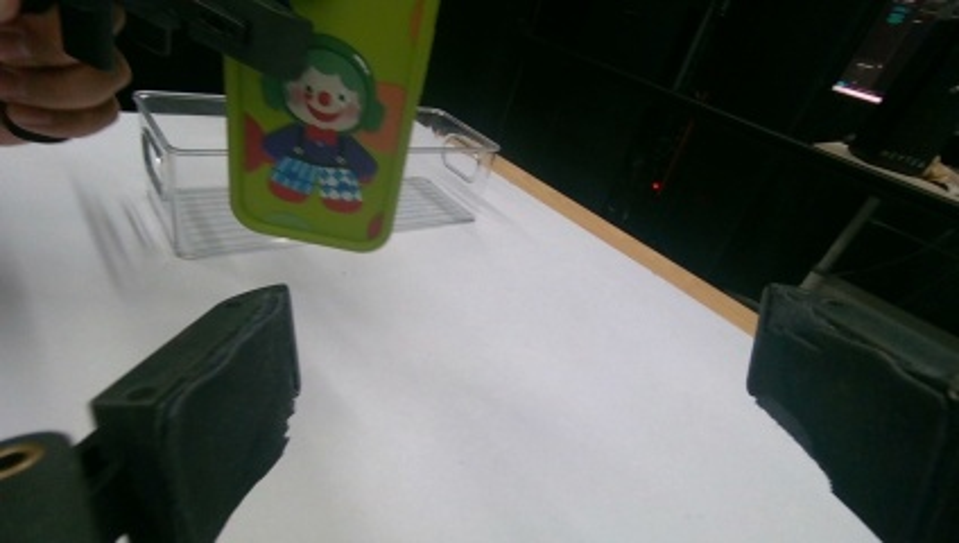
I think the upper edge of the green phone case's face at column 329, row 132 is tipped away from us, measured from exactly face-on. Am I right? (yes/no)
No.
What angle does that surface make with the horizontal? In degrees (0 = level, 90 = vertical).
85°.
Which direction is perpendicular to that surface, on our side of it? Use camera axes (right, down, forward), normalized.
x=0.05, y=0.60, z=-0.80
